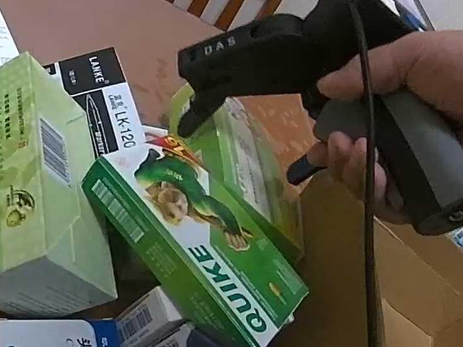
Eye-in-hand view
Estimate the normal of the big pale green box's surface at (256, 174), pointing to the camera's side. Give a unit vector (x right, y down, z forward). x=0.76, y=-0.55, z=-0.35
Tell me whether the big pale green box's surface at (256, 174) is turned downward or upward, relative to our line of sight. Upward.
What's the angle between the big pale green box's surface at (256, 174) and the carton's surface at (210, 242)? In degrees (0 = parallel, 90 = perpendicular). 15°.
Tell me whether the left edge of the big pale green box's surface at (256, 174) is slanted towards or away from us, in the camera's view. Towards us.
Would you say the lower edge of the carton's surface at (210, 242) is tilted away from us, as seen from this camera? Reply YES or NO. NO
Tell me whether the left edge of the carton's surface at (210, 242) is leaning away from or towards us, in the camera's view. Towards us.
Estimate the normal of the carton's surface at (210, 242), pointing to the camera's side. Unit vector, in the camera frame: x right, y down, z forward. x=0.58, y=-0.66, z=-0.49
